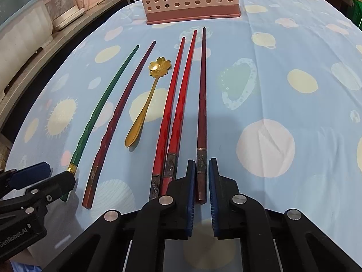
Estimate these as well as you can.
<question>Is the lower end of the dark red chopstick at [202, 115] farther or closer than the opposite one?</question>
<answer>Closer</answer>
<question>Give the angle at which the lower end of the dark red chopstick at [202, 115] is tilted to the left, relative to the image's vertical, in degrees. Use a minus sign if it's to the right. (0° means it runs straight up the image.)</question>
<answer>1</answer>
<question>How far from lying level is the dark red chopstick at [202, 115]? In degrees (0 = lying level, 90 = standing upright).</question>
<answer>0 deg</answer>
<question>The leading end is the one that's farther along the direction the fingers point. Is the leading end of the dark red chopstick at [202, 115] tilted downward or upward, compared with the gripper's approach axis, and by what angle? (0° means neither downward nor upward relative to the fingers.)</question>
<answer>Up by 40 deg</answer>
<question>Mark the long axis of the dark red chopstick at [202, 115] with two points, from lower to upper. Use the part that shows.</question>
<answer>[200, 203] and [204, 27]</answer>
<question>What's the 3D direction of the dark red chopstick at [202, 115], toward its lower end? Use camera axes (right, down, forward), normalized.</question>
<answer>x=-0.08, y=0.86, z=-0.50</answer>
